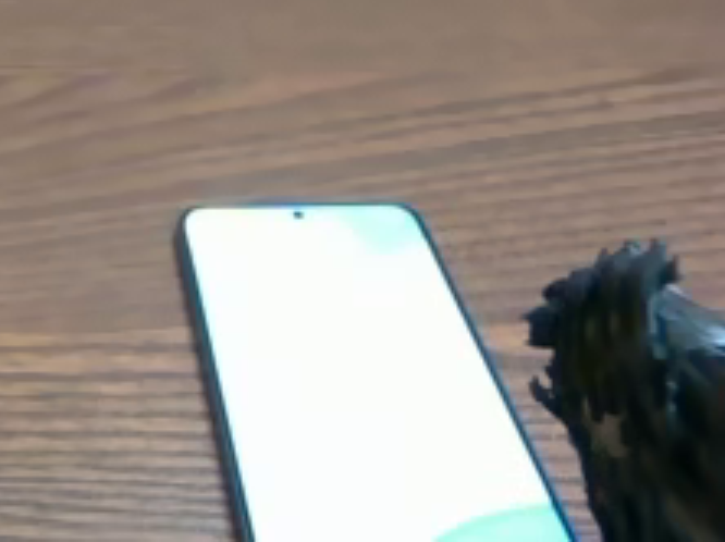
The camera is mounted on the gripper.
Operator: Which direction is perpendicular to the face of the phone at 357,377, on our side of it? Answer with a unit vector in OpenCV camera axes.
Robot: [0.18, -0.68, -0.71]
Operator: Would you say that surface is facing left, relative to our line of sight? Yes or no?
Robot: no
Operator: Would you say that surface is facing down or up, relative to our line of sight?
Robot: up
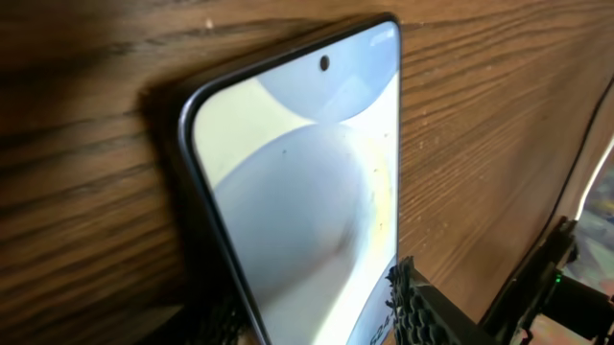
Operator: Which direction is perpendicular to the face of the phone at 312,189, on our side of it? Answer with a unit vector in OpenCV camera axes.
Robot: [0.64, 0.31, -0.70]
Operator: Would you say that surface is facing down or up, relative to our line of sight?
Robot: down
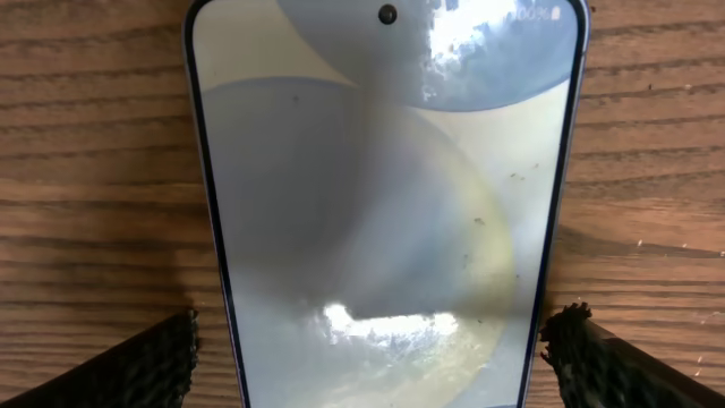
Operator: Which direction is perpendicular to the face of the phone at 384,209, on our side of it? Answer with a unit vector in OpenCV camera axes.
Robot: [0.00, 0.34, -0.94]
